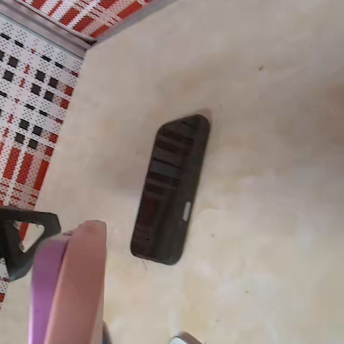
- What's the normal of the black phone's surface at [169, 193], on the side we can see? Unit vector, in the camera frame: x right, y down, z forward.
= (-0.70, -0.31, -0.64)
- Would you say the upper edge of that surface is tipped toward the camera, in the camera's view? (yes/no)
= no
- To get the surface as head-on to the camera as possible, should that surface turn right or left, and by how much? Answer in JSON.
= {"turn": "right", "degrees": 48}
